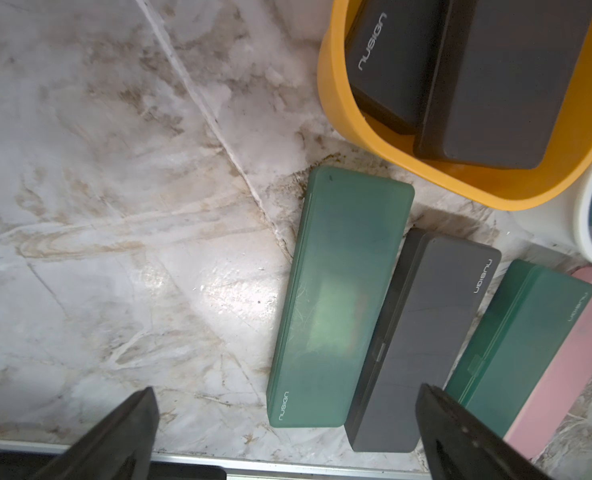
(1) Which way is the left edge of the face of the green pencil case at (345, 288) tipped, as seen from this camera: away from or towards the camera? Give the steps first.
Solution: Normal (right, down, forward): (0.20, 0.30, -0.93)
Result: towards the camera
